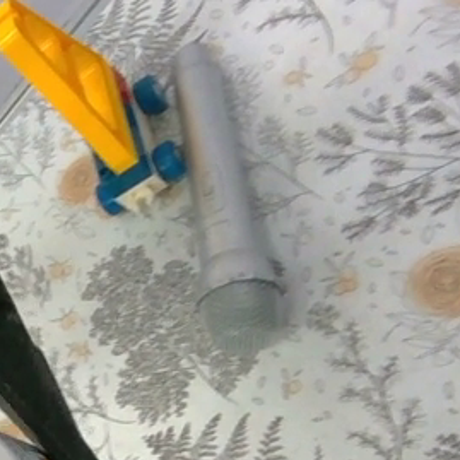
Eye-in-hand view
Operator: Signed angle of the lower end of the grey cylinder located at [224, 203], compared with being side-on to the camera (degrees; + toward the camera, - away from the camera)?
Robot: 40
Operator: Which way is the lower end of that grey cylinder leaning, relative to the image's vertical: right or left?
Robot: right
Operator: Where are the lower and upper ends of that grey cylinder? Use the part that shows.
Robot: [256, 353] and [191, 44]
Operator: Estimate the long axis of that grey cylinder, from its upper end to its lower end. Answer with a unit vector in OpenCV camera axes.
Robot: x=0.19, y=0.78, z=-0.59
